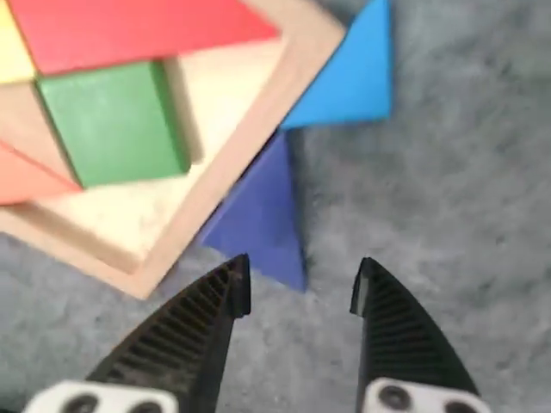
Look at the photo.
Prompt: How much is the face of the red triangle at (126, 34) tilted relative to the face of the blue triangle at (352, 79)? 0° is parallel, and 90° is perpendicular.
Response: 4°

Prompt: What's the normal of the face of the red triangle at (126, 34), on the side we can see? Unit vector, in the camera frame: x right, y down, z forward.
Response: x=-0.02, y=0.46, z=-0.89

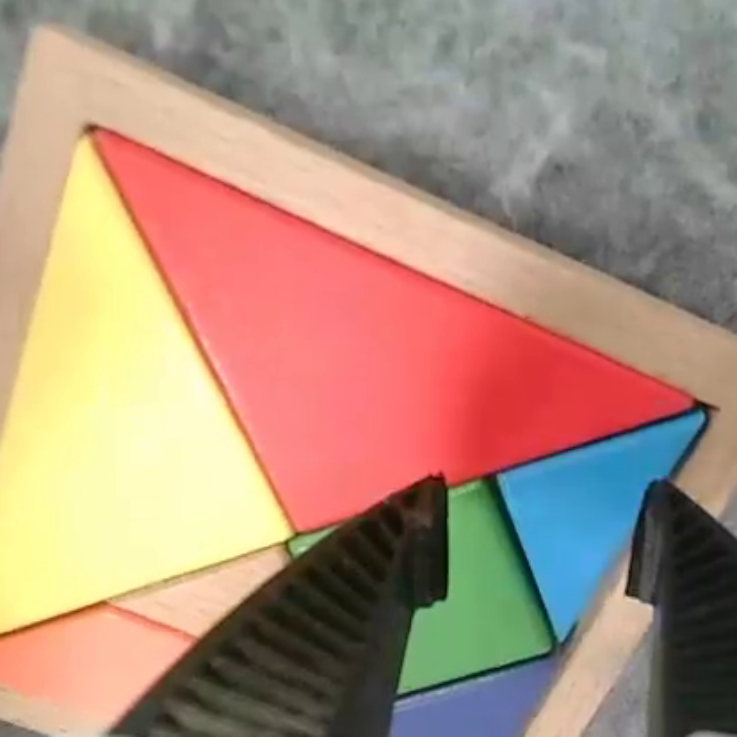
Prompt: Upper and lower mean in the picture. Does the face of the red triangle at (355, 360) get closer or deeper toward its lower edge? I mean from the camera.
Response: deeper

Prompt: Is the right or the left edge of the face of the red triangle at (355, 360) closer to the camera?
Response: the right edge

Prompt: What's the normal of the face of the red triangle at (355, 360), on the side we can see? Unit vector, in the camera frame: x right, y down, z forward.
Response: x=-0.17, y=0.31, z=-0.94

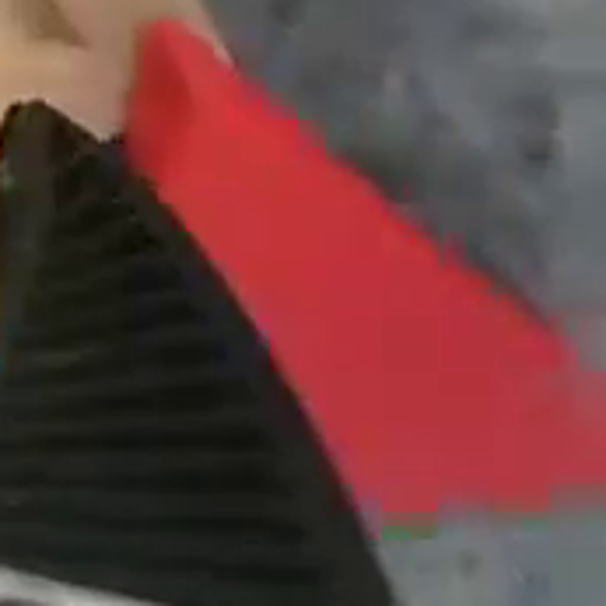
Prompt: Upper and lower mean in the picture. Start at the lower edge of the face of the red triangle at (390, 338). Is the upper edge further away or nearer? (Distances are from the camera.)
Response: nearer

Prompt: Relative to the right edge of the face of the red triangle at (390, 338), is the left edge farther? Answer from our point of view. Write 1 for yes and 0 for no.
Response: 0

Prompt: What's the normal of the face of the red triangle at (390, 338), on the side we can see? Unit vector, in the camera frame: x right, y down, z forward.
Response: x=0.44, y=0.57, z=-0.69

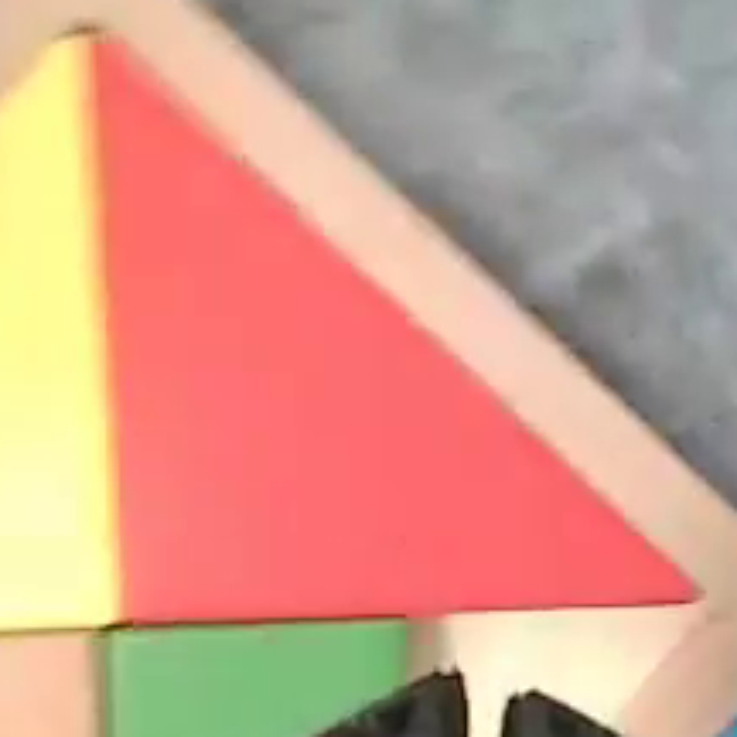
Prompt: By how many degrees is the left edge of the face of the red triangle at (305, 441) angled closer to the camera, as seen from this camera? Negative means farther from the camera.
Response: -3

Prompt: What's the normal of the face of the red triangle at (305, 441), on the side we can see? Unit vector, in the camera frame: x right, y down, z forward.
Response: x=-0.02, y=-0.02, z=-1.00

